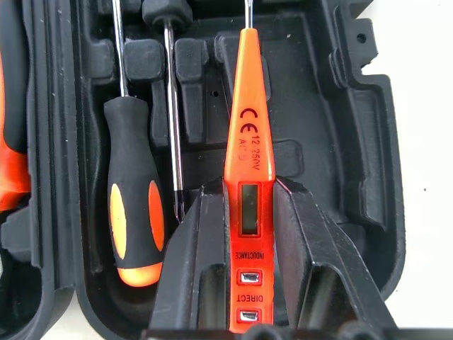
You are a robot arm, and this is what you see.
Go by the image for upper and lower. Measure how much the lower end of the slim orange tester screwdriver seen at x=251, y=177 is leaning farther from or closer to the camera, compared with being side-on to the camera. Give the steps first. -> Ends: lower x=251, y=333; upper x=250, y=24
Axis, upper to lower (right, down, forward): x=0.01, y=1.00, z=0.03
Result: 5° farther.
